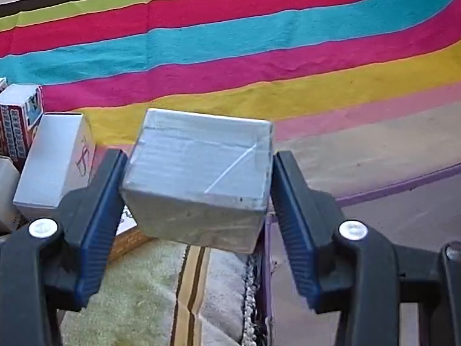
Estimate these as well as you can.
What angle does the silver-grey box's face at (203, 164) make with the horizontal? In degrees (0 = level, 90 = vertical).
6°.
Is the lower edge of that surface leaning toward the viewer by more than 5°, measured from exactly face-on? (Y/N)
Y
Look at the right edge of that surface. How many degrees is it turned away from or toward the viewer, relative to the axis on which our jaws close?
Toward the viewer by 3°.
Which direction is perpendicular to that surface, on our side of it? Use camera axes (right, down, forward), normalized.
(0.01, -0.47, -0.88)
